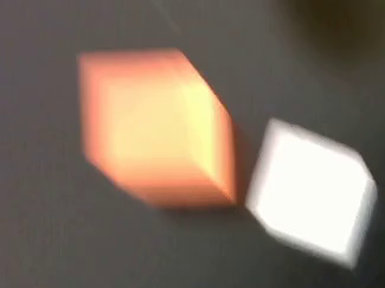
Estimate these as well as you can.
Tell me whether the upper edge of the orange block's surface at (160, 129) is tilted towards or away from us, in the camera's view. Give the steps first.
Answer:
Normal (right, down, forward): (-0.26, -0.30, -0.92)
Result: Away.
